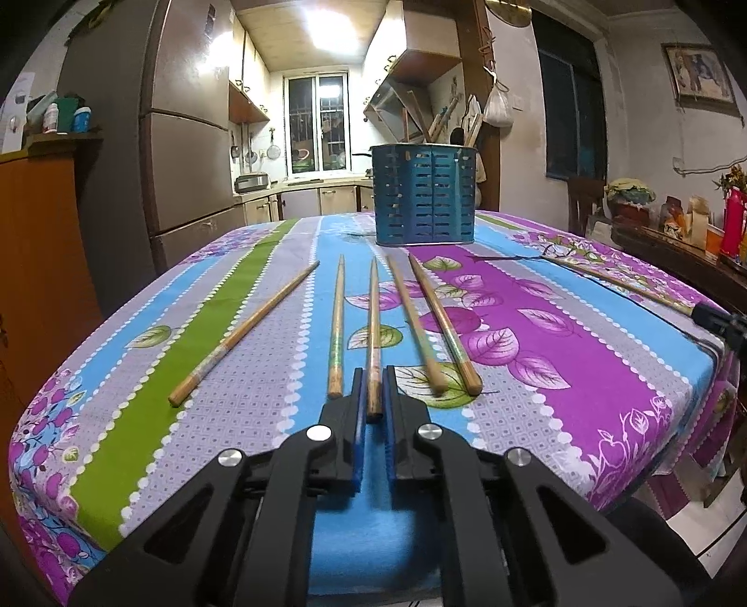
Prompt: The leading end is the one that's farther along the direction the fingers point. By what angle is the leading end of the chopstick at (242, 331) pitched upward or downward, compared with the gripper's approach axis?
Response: 11° up

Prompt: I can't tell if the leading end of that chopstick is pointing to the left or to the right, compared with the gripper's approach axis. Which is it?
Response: Right

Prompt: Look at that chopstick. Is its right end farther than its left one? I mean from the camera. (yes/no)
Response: Yes

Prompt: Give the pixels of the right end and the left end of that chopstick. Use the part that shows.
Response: (319, 262) and (170, 403)

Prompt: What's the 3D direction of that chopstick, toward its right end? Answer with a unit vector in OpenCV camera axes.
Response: [0.18, -0.41, 0.89]

